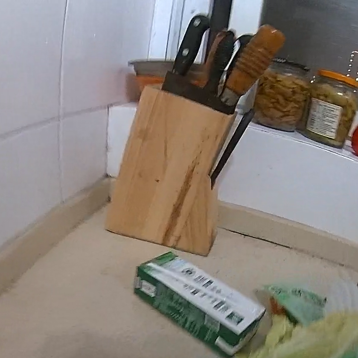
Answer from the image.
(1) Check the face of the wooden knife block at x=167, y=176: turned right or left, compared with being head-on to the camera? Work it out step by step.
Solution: Normal (right, down, forward): x=-0.28, y=0.30, z=-0.91
Result: Left.
